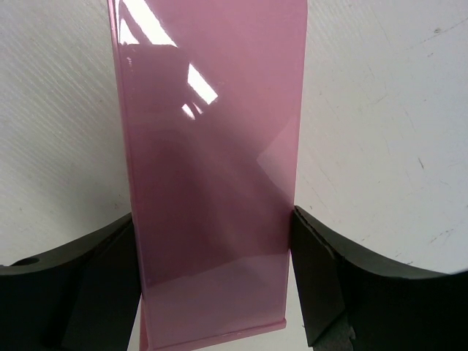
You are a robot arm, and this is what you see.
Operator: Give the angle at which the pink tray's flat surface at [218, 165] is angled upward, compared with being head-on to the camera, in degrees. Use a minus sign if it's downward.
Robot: -15
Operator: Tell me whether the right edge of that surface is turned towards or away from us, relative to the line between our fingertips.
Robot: away
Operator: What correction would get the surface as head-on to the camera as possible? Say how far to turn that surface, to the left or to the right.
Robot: turn it left by 14 degrees
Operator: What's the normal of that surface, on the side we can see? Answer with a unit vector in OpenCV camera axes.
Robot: (0.28, 0.28, -0.92)
